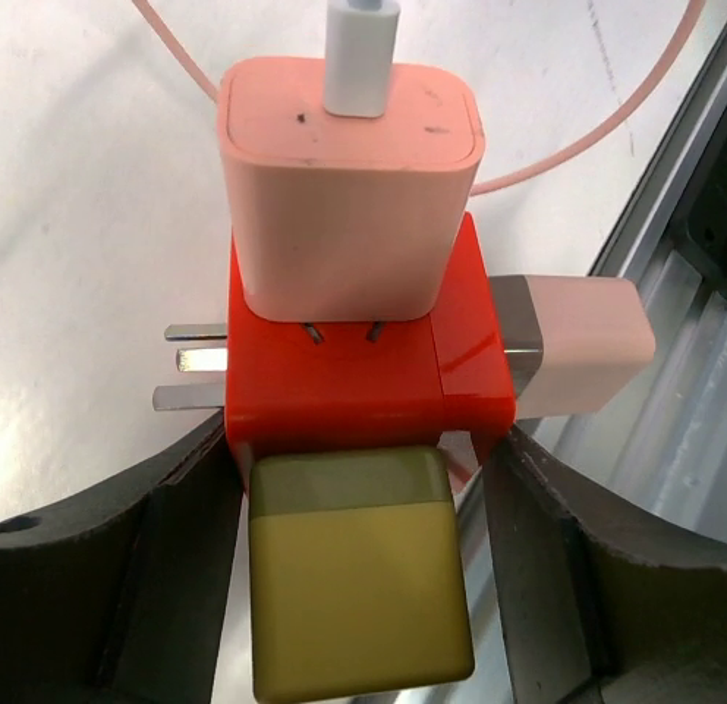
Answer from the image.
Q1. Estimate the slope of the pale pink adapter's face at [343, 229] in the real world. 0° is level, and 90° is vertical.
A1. 65°

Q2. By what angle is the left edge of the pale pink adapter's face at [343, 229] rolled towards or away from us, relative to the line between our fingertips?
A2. towards us by 7°

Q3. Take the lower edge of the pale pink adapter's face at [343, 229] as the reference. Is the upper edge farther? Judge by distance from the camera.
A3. no

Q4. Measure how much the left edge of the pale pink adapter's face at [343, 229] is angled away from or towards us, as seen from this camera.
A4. towards us by 4°

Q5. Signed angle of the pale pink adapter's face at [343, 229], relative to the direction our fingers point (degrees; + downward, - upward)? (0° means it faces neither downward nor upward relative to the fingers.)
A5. 7

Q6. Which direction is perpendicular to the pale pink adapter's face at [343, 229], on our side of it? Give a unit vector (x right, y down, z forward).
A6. (0.07, 0.84, -0.54)

